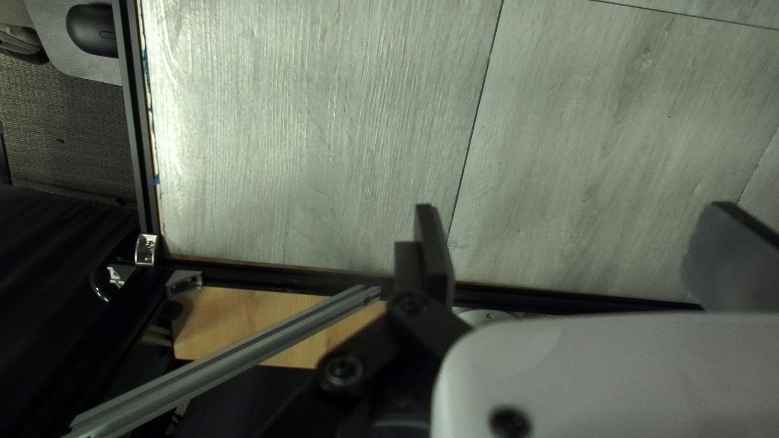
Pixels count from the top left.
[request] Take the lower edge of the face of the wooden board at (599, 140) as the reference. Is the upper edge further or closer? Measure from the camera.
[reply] closer
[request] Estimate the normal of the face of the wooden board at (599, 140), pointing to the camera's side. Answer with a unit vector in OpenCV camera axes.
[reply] x=0.04, y=0.46, z=-0.89
